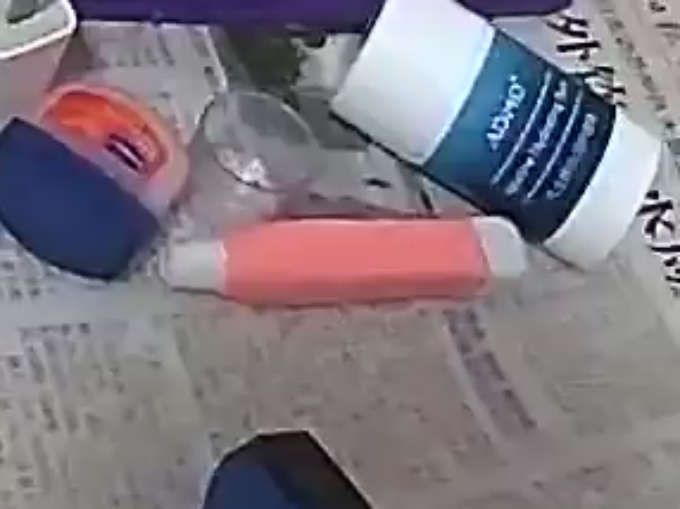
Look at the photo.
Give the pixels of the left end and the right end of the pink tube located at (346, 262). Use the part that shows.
(165, 264) and (526, 258)
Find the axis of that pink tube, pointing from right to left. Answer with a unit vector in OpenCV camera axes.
x=-0.87, y=0.00, z=-0.49
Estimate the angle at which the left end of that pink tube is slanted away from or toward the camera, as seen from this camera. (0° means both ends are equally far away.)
30° toward the camera.
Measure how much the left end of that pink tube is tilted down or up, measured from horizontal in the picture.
1° down.
